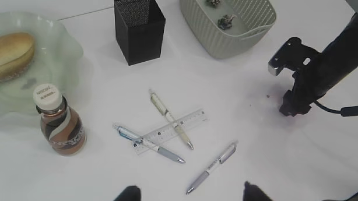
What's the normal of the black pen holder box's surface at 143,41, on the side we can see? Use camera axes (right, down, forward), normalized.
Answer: (0.42, 0.83, -0.37)
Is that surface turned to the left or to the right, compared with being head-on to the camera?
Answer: to the right
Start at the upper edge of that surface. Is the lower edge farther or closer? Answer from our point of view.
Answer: farther
